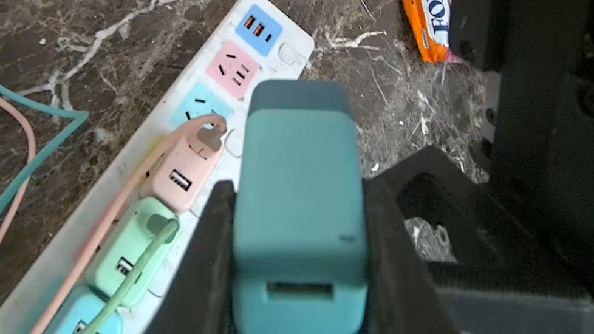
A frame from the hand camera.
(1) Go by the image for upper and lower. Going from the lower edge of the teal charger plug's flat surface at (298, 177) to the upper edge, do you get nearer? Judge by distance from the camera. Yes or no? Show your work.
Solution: Normal (right, down, forward): [-0.04, -0.66, -0.75]
Result: No.
